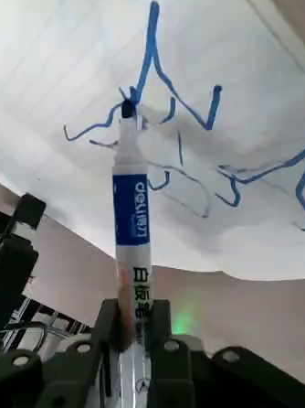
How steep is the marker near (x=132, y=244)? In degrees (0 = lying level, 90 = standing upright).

50°

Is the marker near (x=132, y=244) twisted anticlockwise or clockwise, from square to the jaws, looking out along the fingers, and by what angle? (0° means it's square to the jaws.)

anticlockwise by 1°

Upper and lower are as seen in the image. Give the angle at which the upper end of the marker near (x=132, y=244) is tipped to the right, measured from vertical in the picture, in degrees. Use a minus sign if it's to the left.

-2

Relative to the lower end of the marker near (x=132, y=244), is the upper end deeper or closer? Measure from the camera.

closer

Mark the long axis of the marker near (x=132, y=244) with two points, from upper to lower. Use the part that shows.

(x=127, y=100) and (x=139, y=406)

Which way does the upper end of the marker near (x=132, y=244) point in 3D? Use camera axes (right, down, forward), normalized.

[-0.04, -1.00, -0.08]

